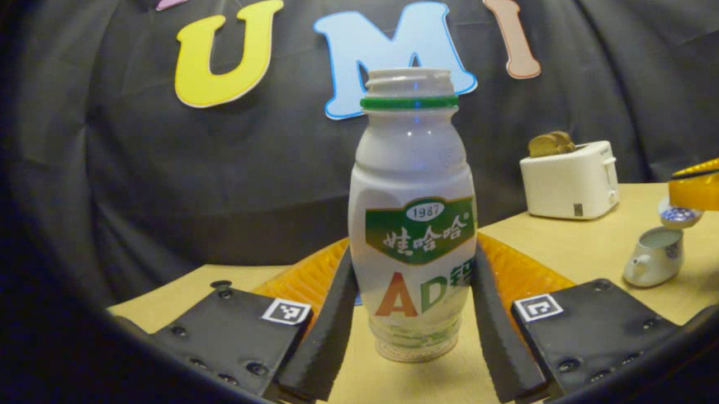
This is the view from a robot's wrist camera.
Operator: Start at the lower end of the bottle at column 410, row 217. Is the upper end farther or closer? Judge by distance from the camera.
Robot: Closer
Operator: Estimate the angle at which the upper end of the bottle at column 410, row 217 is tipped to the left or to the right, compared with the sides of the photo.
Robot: 1 deg to the right
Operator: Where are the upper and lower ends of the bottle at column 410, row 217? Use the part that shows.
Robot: column 411, row 67 and column 409, row 361
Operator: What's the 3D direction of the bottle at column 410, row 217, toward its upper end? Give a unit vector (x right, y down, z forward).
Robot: [-0.03, -0.94, -0.35]
